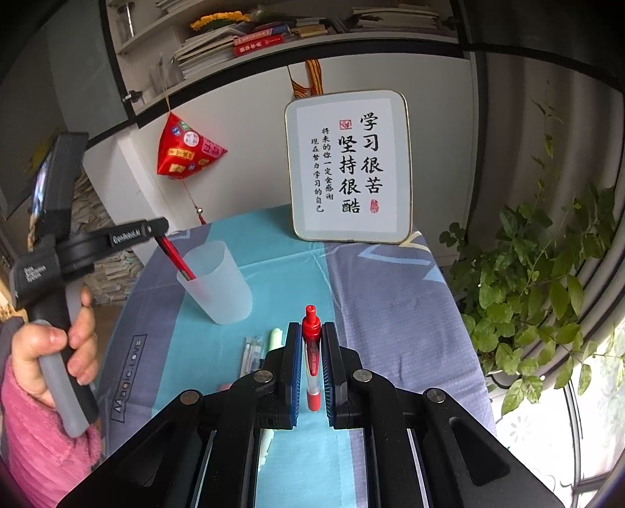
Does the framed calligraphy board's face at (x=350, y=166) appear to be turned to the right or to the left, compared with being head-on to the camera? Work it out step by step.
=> Normal (right, down, forward): x=-0.34, y=0.30, z=-0.89
Result: Left.
